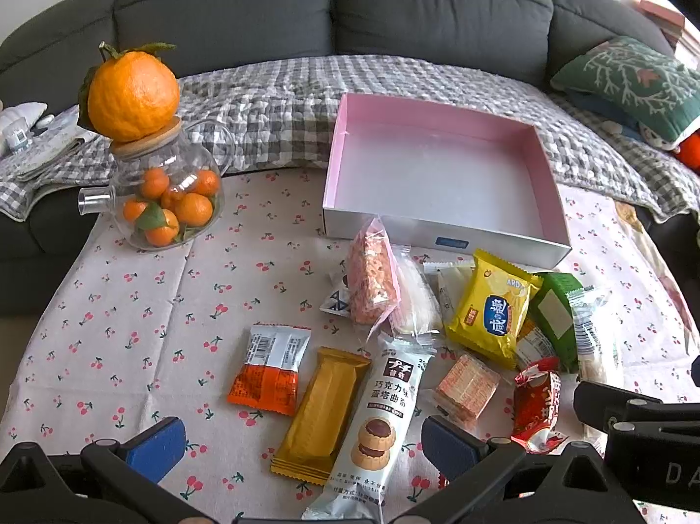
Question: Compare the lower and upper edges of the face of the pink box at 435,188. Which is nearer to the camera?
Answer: The lower edge

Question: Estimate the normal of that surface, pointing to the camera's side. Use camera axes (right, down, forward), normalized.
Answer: [0.02, -0.55, -0.84]

